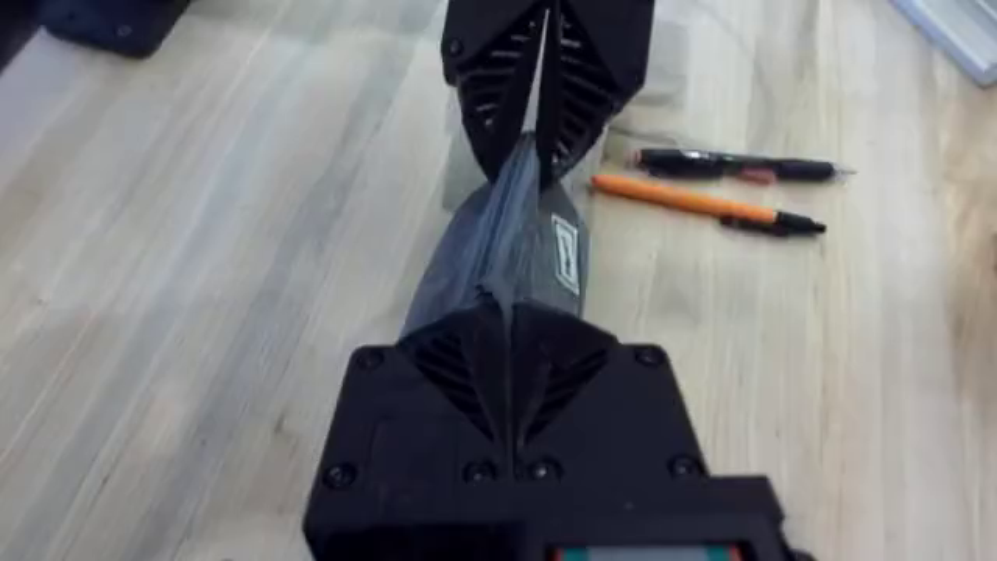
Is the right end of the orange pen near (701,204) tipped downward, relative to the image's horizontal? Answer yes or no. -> Yes
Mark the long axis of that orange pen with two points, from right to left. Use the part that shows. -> (823,234) and (592,177)
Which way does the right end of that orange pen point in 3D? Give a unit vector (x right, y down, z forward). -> [0.97, 0.24, 0.00]
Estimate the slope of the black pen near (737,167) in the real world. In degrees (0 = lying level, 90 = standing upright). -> 0 degrees
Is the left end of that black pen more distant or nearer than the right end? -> Nearer
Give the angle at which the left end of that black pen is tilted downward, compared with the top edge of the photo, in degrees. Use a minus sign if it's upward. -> -3
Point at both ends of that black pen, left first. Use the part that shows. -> (634,161) and (854,173)
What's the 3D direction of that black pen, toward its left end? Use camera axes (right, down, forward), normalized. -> [-0.99, -0.03, -0.10]
